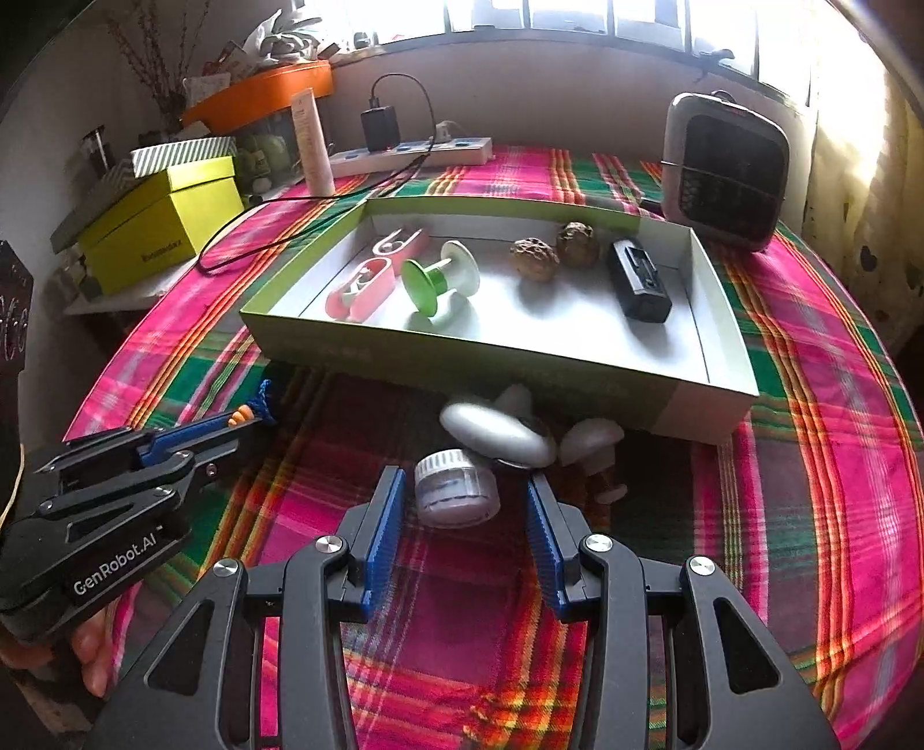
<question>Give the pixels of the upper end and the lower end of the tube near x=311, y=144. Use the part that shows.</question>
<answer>x=300, y=90 and x=324, y=198</answer>
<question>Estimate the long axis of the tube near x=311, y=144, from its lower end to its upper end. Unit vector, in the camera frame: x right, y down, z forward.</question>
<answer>[-0.09, -0.72, -0.69]</answer>
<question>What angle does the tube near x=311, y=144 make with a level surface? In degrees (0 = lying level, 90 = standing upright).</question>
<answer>85 degrees</answer>
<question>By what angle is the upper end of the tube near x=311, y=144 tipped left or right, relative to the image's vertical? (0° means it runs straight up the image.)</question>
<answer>Left by 12 degrees</answer>
